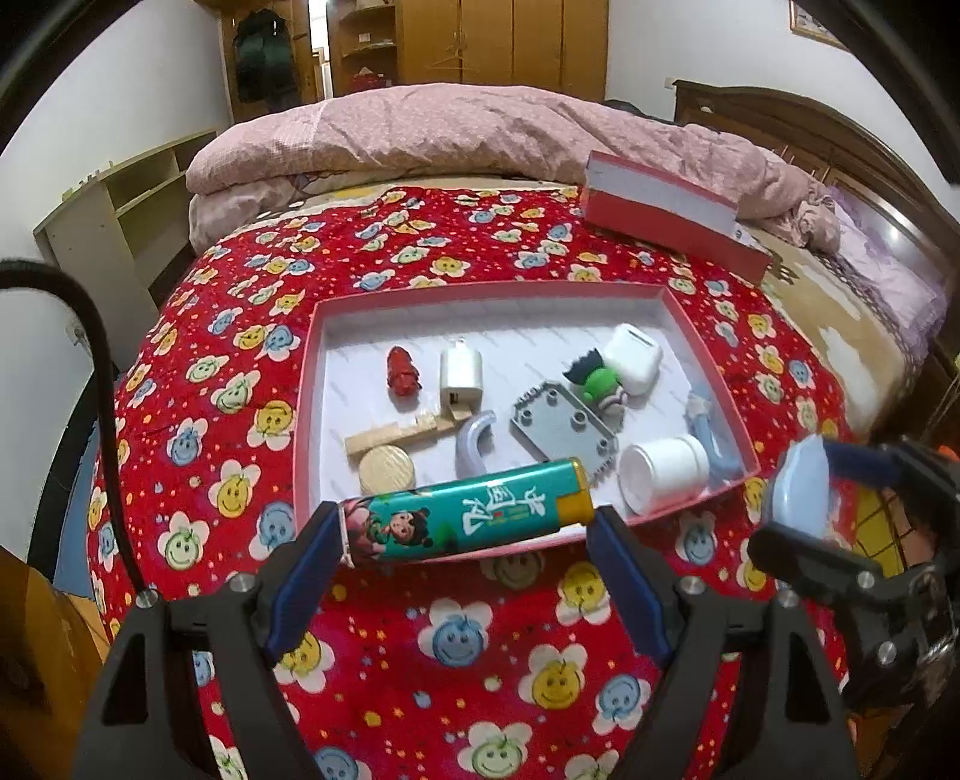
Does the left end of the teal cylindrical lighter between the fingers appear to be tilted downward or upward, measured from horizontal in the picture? Down.
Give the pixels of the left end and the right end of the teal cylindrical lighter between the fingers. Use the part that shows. column 344, row 540 and column 589, row 485
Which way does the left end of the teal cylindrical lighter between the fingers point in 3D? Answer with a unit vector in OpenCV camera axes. x=-0.97, y=0.19, z=-0.15
